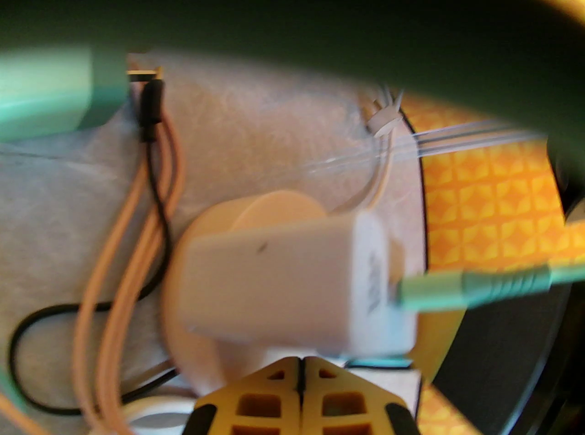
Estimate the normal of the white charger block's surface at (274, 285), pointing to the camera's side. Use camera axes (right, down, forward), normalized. [-0.61, -0.30, -0.73]
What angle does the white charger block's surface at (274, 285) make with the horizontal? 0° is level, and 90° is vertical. 89°.
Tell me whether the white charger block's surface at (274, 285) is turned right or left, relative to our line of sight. Left.
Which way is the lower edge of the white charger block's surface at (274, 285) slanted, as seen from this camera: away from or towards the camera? Towards the camera.
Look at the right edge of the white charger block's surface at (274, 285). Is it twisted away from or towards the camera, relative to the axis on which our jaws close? Towards the camera.
